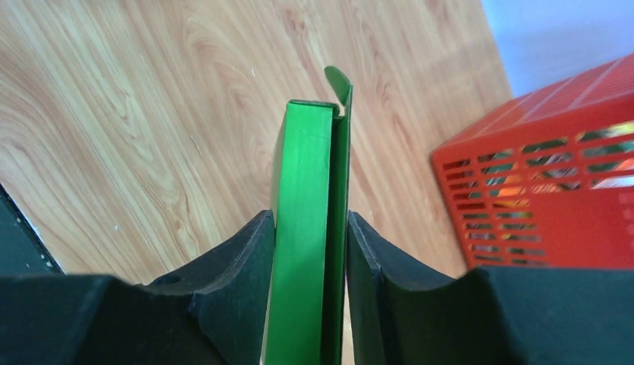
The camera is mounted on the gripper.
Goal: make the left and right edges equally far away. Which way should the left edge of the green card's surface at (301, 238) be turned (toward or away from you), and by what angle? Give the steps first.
Normal (right, down, forward): (0.06, -0.27, -0.96)
Result: turn it away from me by 1°
